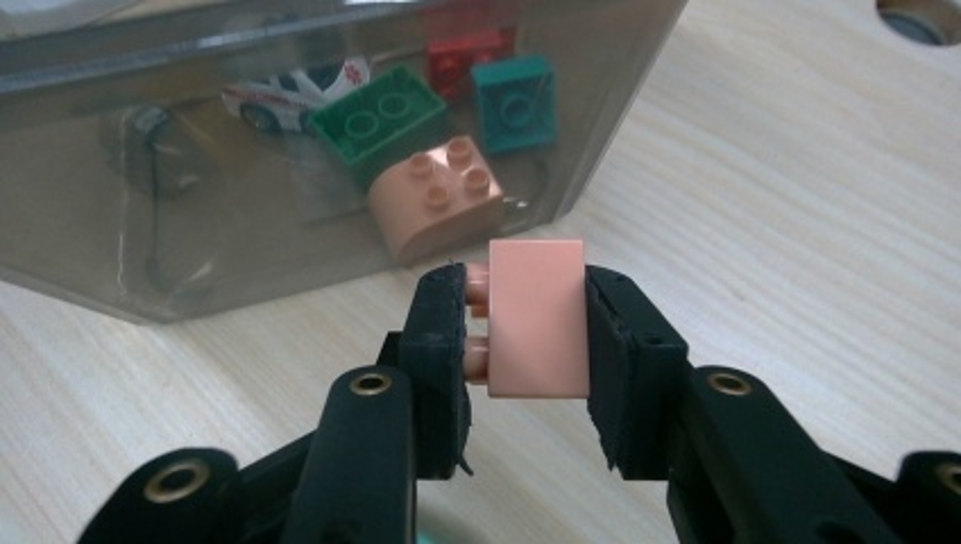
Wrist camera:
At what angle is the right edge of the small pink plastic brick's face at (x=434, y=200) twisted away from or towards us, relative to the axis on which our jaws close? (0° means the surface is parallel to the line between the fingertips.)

away by 16°

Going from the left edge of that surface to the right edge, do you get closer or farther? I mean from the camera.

farther

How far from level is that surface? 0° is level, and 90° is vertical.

85°

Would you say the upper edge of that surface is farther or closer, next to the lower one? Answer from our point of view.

closer

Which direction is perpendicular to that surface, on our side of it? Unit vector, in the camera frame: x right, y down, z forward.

x=0.28, y=0.90, z=-0.33

